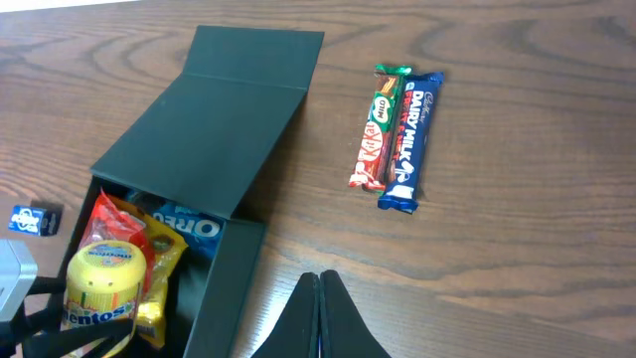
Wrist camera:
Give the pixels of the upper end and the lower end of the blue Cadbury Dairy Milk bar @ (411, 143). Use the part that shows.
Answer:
(424, 70) and (398, 212)
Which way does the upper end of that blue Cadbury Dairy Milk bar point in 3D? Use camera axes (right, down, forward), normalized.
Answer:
[0.22, -0.97, 0.13]
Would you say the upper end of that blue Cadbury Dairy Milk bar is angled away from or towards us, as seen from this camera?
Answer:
away from us
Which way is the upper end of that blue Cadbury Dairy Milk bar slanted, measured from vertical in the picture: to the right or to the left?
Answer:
to the right
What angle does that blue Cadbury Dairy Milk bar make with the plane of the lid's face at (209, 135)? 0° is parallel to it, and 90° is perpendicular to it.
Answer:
25°
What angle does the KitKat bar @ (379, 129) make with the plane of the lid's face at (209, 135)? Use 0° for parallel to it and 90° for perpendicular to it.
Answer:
26°
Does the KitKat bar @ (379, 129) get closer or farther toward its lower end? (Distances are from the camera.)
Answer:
closer
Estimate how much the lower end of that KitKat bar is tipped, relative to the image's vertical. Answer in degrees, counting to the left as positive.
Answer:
12
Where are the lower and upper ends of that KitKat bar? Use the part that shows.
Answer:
(366, 190) and (393, 64)
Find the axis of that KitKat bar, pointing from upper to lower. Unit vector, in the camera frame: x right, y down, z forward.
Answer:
[-0.23, 0.97, -0.11]
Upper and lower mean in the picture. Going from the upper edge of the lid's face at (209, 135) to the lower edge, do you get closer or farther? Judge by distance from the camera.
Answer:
closer
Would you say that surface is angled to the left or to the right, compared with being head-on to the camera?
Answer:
to the left
